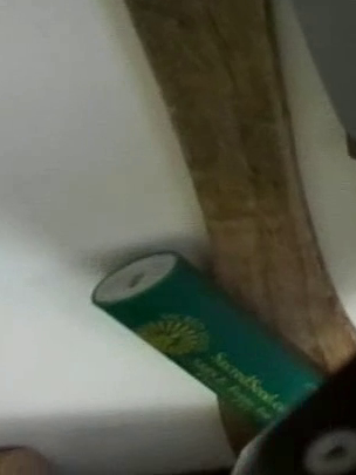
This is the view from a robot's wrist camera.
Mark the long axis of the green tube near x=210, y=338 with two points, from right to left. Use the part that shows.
x=296, y=411 and x=121, y=263
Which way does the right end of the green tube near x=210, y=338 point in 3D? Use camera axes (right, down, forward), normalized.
x=0.61, y=0.63, z=0.48
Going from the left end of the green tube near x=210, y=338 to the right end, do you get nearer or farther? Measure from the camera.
farther
